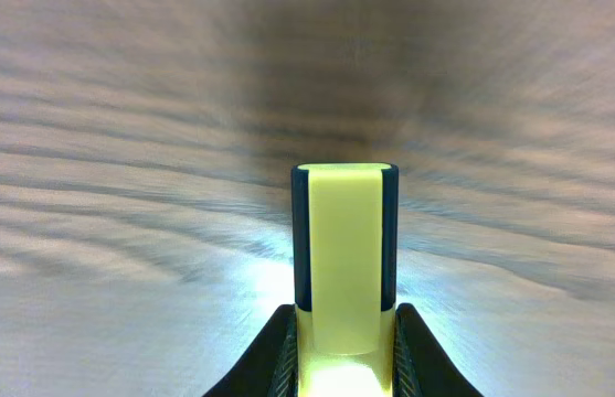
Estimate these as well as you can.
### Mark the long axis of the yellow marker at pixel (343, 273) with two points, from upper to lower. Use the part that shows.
(343, 164) and (343, 396)

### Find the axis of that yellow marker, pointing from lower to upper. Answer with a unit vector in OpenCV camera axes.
[-0.01, -0.99, -0.15]

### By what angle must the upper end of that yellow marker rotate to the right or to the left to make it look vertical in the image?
0 degrees.

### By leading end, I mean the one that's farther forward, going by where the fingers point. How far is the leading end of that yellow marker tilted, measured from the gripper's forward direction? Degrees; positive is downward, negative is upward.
-73

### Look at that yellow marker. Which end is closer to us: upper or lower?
Upper.

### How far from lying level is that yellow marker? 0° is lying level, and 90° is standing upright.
3 degrees.

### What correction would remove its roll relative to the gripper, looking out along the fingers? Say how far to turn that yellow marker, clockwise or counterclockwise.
Turn it CW by 1 degree.

